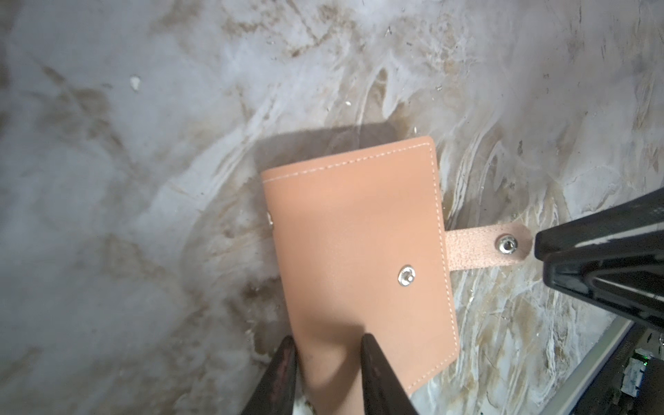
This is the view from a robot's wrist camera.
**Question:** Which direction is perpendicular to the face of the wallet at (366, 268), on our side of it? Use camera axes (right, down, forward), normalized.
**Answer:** x=0.43, y=0.01, z=-0.90

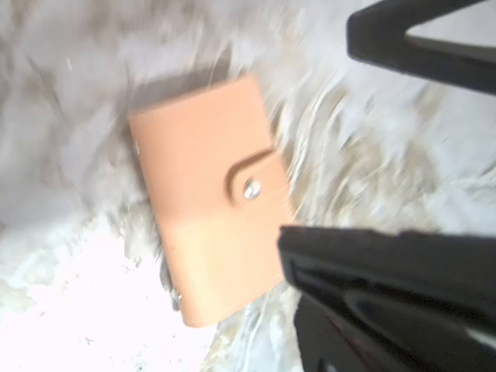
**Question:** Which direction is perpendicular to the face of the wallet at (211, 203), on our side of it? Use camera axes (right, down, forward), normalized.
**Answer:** x=0.59, y=0.10, z=-0.80

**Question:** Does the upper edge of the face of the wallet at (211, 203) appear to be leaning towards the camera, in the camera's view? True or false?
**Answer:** True.

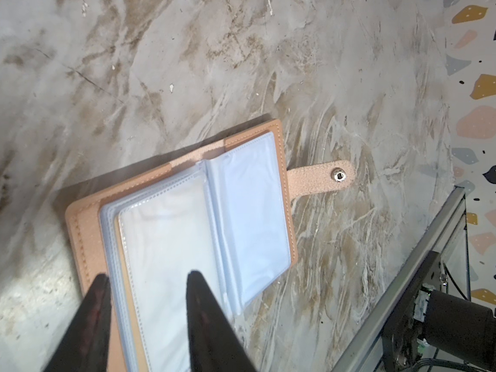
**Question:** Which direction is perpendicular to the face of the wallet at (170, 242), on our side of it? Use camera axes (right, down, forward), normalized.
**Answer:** x=0.80, y=0.14, z=-0.58

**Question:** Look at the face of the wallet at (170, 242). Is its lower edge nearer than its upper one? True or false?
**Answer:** False.

